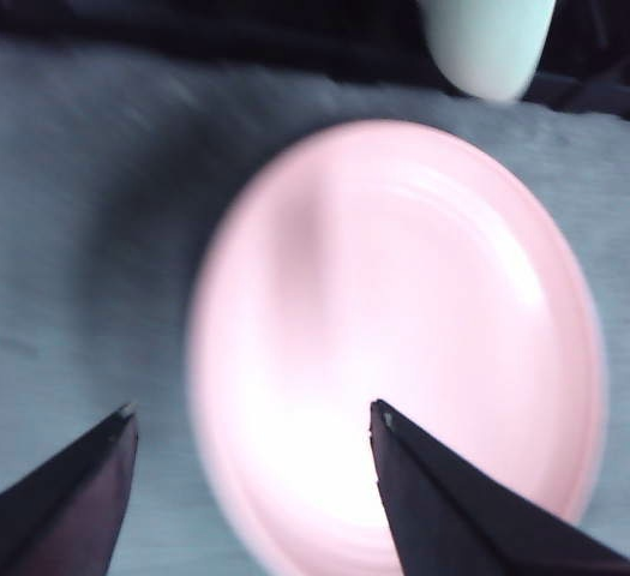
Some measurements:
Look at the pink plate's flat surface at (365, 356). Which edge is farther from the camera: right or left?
The right edge.
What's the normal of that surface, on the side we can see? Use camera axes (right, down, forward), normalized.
[0.42, -0.10, -0.90]
